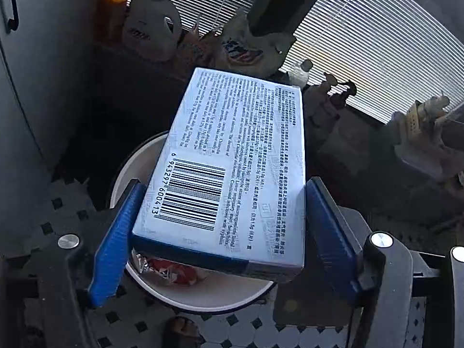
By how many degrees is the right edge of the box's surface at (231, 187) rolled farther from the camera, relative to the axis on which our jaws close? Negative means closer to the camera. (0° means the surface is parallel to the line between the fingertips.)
8
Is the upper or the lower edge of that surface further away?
The upper edge.
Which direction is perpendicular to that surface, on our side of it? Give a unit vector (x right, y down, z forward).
(0.17, -0.54, -0.82)
